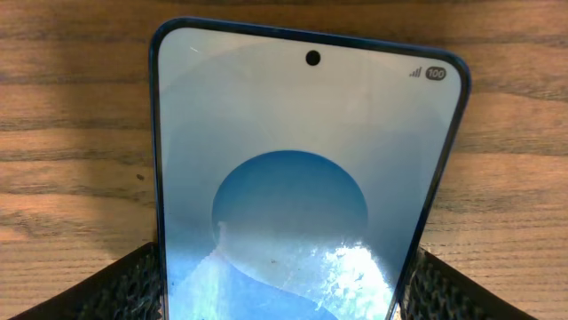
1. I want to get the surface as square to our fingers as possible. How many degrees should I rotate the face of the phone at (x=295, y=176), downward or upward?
Turn it 6° down
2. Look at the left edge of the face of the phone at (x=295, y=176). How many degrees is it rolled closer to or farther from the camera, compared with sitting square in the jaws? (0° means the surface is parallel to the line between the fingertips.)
0°
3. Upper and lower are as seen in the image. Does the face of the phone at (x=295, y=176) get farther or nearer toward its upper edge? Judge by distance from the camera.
Nearer
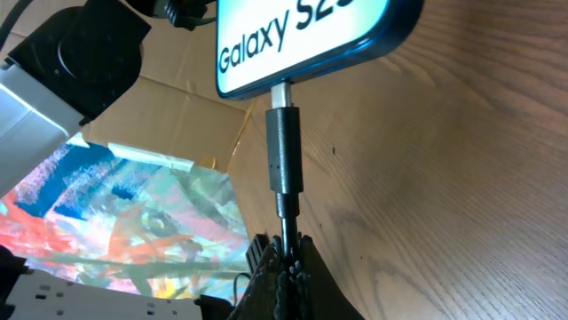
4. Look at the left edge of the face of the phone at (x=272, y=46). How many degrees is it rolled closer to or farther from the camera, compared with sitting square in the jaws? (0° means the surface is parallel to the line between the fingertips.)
52° farther
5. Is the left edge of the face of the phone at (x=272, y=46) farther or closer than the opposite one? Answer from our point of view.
Farther
